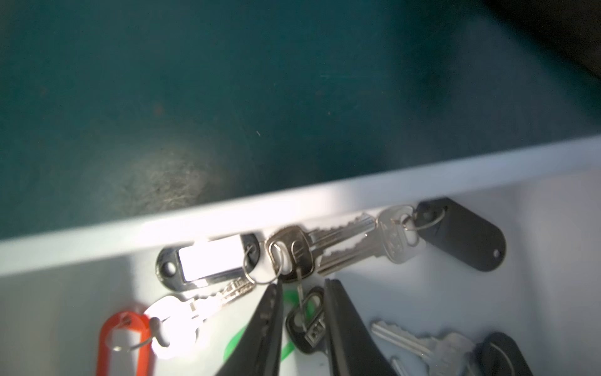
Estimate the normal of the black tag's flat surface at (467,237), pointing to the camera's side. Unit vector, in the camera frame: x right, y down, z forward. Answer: x=0.01, y=-0.02, z=-1.00
